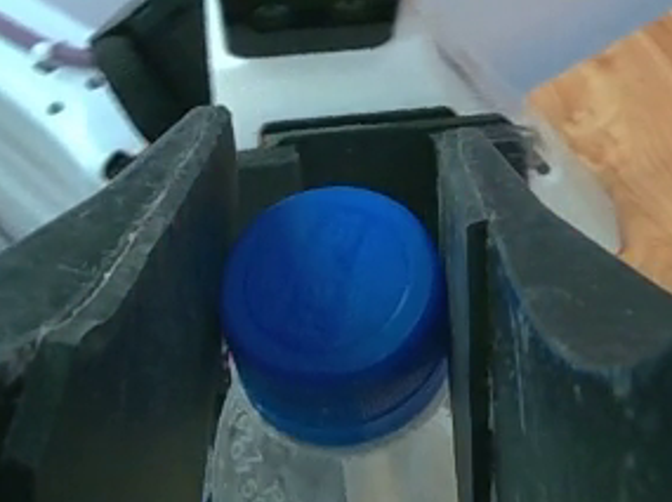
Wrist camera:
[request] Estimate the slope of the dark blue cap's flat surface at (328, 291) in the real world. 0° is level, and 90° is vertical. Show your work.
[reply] Normal (right, down, forward): [-0.14, -0.43, -0.89]
Up: [-0.53, -0.66, -0.52]
Result: 34°
